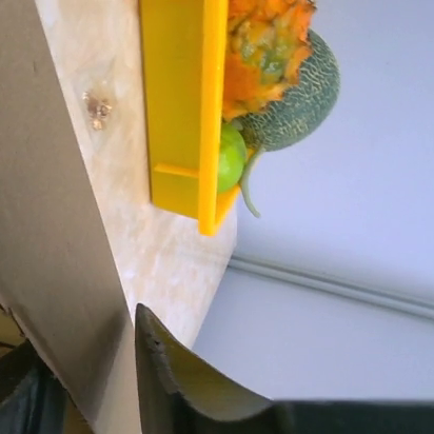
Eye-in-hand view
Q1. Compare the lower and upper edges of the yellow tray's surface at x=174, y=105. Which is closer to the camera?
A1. The upper edge.

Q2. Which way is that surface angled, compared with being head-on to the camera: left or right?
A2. Left.

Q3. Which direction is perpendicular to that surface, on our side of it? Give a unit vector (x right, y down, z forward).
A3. x=-0.50, y=0.49, z=-0.71

